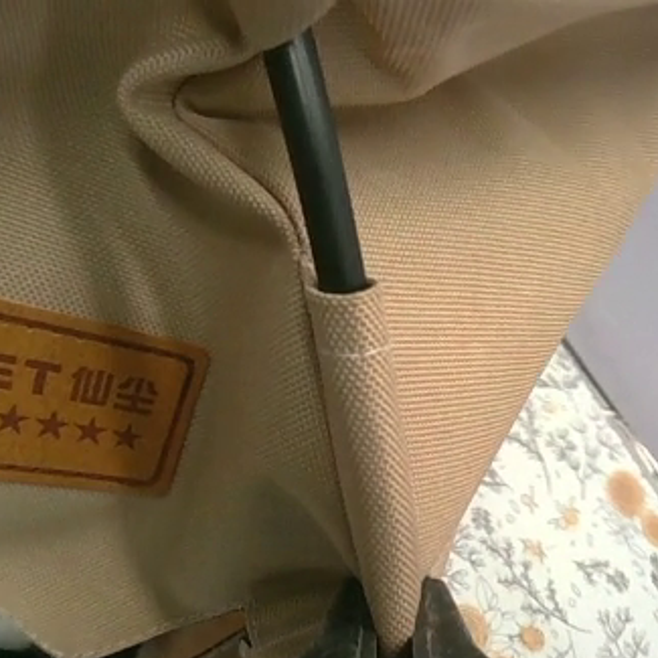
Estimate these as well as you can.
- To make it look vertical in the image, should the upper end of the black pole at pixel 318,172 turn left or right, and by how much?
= turn it 13° right
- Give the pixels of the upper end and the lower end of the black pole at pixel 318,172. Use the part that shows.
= 286,35 and 347,294
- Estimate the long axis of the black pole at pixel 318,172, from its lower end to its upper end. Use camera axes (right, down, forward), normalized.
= [-0.23, -0.97, -0.05]
